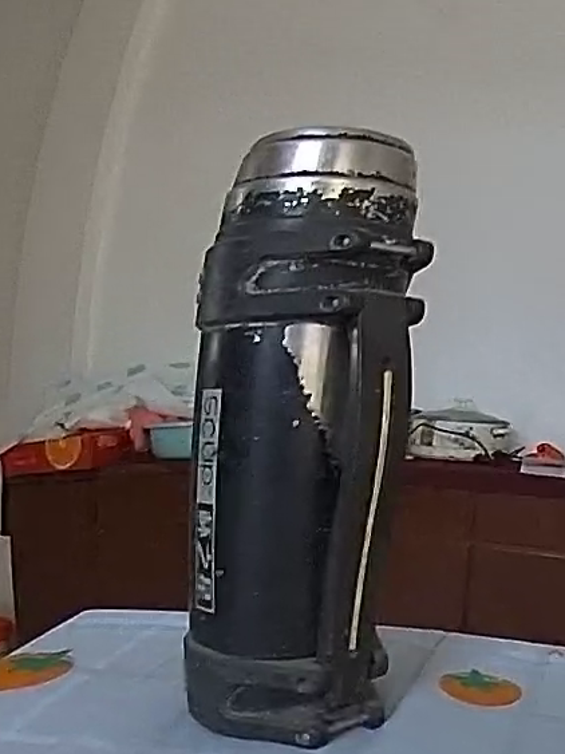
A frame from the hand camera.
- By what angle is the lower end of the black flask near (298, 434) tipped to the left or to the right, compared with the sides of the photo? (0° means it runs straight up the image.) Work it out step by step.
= Ends: lower (283, 750); upper (354, 128)
Result: To the left by 7°
